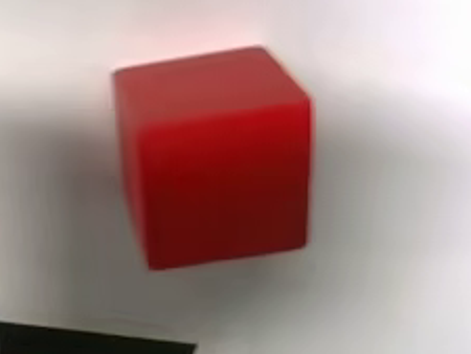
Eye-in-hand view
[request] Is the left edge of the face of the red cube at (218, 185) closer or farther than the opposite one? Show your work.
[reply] Normal (right, down, forward): [0.28, 0.41, -0.87]
Result: Closer
